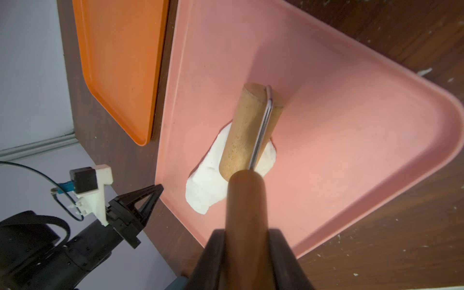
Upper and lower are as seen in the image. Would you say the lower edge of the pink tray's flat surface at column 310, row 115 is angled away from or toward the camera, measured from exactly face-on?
Away from the camera.
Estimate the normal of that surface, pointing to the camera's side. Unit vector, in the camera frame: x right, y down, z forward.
[-0.53, 0.35, -0.77]
